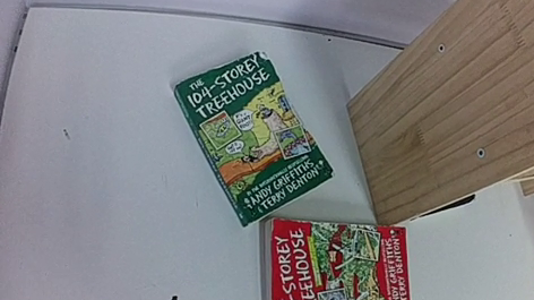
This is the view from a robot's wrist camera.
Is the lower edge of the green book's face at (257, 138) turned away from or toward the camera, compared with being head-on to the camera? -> Toward.
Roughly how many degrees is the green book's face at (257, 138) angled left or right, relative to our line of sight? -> Right by 14°.
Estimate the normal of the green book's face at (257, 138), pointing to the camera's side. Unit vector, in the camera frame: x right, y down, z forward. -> [0.25, -0.33, -0.91]
